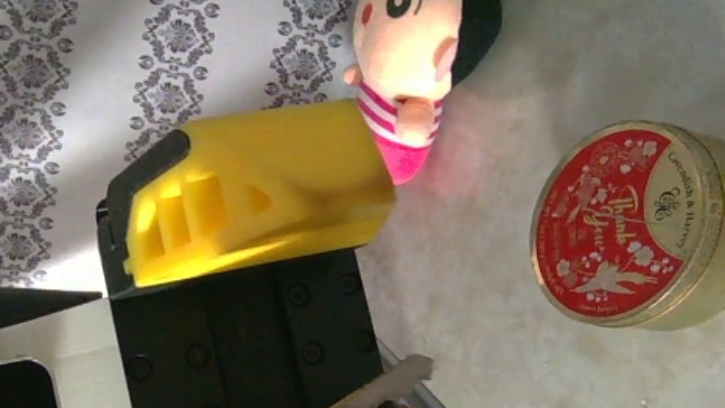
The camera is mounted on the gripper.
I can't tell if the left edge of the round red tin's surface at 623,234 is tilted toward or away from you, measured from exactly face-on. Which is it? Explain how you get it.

Normal (right, down, forward): x=-0.87, y=-0.17, z=-0.46
Result: away

